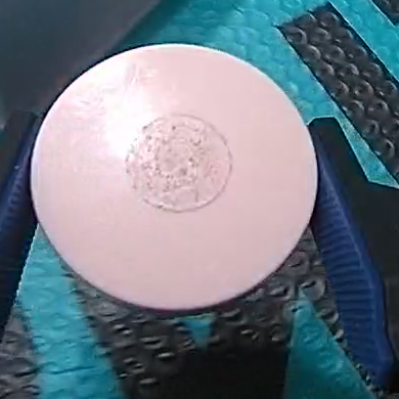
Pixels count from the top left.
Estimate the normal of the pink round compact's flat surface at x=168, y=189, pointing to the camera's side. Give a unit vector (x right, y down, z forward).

[0.05, -0.30, -0.95]

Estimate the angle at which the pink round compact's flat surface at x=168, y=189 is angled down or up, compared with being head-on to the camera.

up by 18°

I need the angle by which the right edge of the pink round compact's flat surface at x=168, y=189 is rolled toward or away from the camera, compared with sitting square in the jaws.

toward by 1°

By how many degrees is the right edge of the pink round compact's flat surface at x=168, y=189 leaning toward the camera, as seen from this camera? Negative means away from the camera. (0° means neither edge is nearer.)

0

